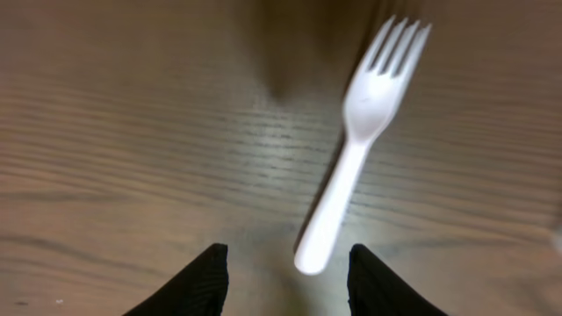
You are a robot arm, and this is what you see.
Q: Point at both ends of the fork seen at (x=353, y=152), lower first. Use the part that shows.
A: (x=306, y=274) and (x=404, y=17)
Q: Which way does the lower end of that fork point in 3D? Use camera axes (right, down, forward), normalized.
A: [-0.23, 0.87, 0.43]
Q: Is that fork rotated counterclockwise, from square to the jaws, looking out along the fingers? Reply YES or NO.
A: NO
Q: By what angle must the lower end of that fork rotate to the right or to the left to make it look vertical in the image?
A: Turn it 21° right
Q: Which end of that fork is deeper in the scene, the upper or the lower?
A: Lower
